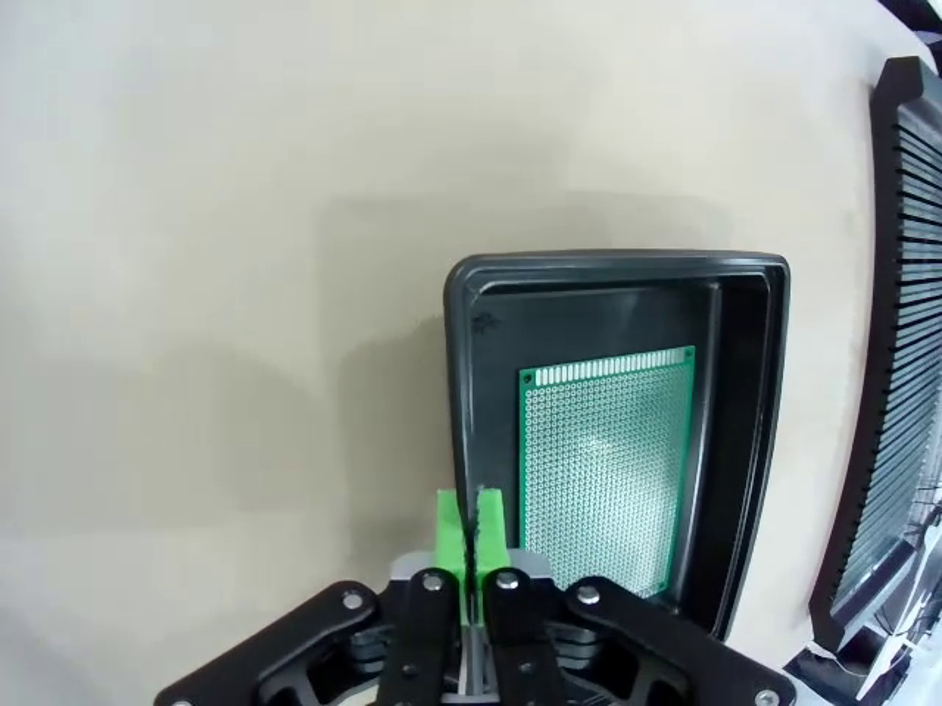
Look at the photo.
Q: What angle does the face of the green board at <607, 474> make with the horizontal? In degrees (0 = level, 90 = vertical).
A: 4 degrees
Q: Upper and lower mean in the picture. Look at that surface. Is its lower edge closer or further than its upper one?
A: further
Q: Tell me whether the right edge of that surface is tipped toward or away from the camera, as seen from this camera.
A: away
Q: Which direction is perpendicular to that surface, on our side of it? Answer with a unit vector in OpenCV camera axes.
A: x=0.36, y=0.20, z=-0.91
